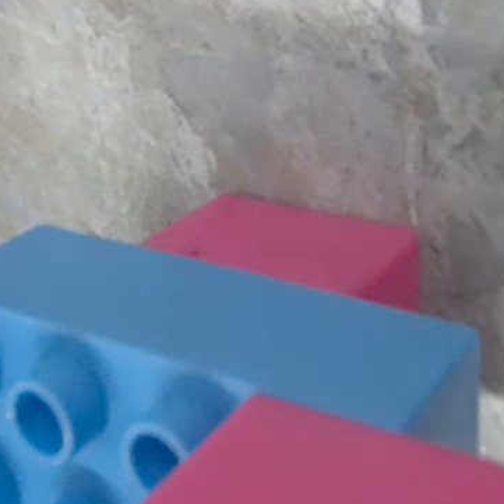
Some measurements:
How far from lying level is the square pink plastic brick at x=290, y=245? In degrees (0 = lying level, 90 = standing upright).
1°
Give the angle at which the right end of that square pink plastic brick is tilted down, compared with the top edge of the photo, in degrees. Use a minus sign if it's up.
12
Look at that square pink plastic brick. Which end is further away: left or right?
The left end
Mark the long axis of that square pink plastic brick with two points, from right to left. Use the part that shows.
x=427, y=275 and x=149, y=214
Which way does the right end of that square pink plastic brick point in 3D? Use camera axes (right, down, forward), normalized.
[0.81, 0.18, -0.55]
